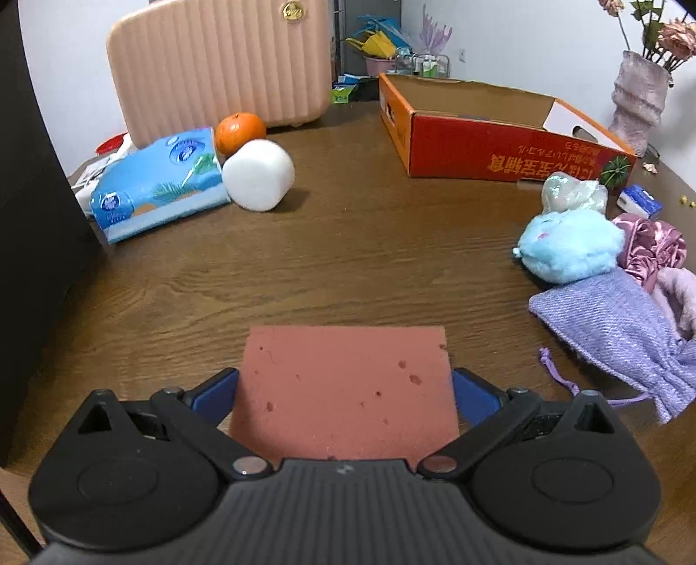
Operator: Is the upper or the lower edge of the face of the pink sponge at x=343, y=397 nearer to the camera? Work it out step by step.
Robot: Normal (right, down, forward): (-0.03, -0.72, -0.69)
Result: The lower edge
